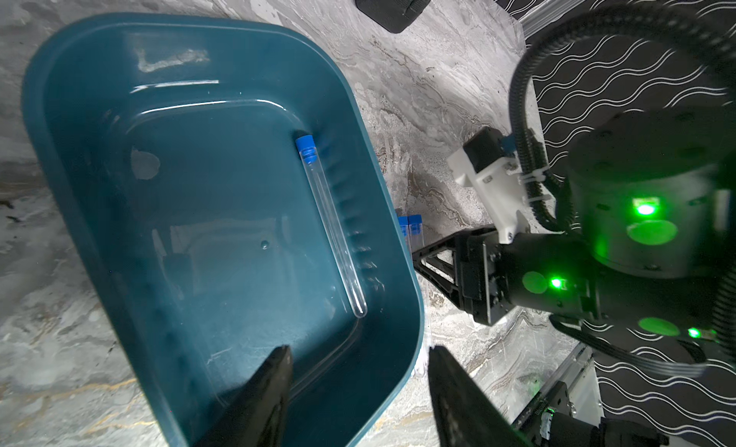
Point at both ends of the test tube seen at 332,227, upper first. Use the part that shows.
302,136 and 362,317
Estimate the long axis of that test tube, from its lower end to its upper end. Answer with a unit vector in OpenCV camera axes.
x=-0.32, y=-0.94, z=-0.12
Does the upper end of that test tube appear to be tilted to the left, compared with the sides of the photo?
yep
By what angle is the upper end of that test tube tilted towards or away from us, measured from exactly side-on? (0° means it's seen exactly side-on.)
6° towards us
